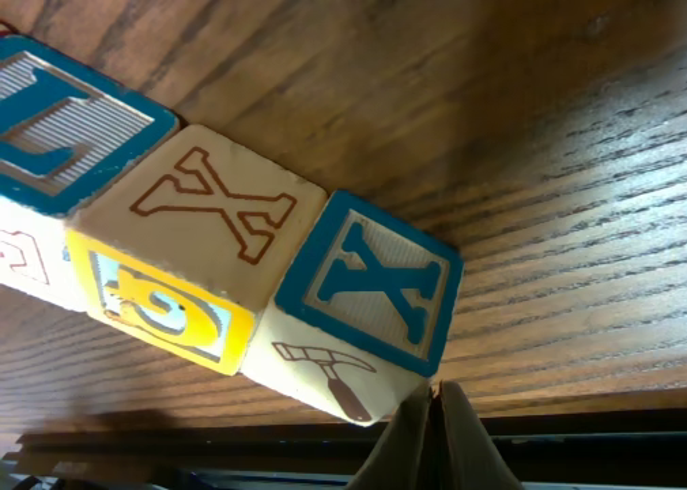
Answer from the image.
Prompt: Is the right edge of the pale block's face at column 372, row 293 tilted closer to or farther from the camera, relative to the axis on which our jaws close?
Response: farther

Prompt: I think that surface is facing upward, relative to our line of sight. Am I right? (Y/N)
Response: Y

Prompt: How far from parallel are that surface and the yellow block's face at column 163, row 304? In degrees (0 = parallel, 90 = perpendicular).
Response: 78 degrees

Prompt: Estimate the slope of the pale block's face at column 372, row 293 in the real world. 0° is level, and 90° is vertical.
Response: 82 degrees

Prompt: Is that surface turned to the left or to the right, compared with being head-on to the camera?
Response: right

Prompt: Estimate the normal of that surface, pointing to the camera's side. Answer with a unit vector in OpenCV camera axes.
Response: x=0.26, y=-0.45, z=-0.85

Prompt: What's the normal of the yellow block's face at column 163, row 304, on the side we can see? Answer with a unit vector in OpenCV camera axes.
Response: x=-0.33, y=0.64, z=-0.69

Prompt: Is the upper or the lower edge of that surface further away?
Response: lower

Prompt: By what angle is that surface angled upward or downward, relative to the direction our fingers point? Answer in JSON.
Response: {"direction": "down", "degrees": 16}

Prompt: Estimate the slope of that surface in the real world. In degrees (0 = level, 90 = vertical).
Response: 4 degrees

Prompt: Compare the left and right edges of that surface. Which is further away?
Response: left

